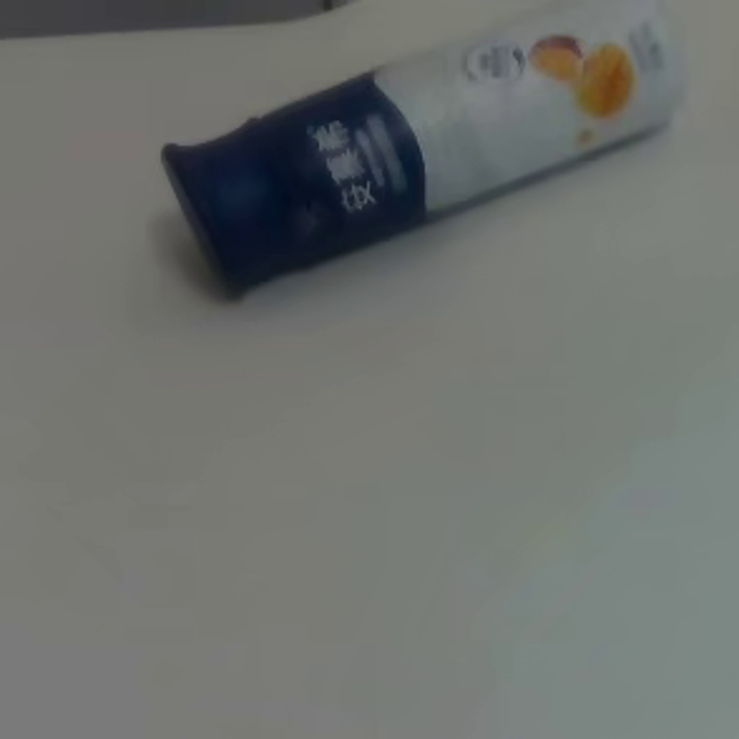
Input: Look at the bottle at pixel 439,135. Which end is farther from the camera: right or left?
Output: the right end
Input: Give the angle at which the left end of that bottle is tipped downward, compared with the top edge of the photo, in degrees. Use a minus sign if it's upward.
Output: 21
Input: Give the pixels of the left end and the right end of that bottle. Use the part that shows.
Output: 194,227 and 676,45
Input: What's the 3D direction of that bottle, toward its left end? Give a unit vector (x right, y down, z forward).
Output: x=-0.90, y=0.41, z=-0.12
